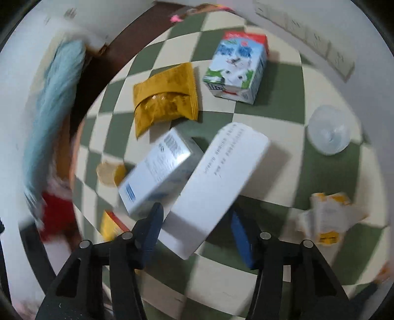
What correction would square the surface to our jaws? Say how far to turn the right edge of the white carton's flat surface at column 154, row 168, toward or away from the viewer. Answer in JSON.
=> {"turn": "away", "degrees": 25}
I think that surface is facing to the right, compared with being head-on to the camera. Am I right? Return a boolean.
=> false
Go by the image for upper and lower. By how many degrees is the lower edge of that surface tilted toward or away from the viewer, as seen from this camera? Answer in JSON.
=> {"direction": "toward", "degrees": 5}
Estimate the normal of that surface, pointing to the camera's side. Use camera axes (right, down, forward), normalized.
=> (-0.42, -0.12, -0.90)
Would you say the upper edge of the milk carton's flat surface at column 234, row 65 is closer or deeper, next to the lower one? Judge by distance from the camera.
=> deeper
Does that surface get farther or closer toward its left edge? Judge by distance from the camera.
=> farther
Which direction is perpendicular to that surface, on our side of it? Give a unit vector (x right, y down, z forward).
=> (-0.39, -0.12, -0.91)
